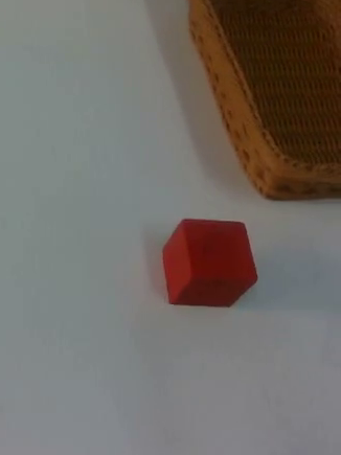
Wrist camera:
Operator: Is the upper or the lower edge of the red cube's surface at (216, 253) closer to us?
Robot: lower
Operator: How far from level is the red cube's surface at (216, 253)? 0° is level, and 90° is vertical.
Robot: 1 degree
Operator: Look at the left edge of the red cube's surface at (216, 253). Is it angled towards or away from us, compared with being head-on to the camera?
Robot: towards
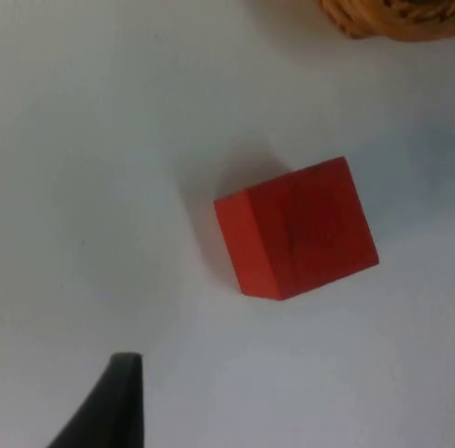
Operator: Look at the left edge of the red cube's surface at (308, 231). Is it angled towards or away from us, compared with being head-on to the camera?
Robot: towards
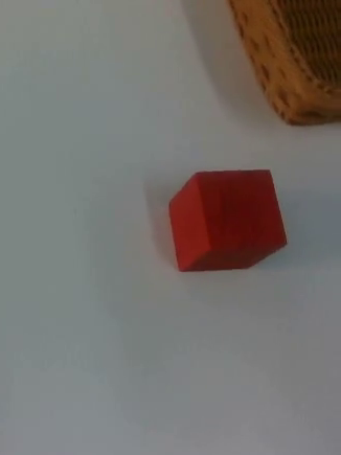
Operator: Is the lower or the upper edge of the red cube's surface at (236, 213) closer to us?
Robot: lower
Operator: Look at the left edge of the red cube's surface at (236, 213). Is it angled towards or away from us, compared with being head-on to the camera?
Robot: towards
